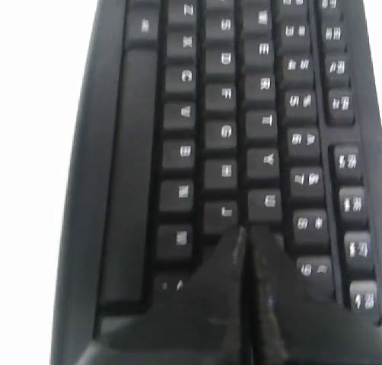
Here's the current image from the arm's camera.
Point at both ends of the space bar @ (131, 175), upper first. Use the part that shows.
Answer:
(140, 48) and (121, 304)
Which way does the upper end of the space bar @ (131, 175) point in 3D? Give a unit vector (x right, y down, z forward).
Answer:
(0.02, -0.96, 0.28)
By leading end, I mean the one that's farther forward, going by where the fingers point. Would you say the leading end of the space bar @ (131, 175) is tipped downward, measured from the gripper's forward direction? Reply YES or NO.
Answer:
NO
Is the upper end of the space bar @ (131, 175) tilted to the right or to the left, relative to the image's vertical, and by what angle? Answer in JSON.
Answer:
{"direction": "right", "degrees": 4}
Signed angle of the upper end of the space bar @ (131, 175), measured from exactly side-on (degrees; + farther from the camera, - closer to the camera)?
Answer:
19
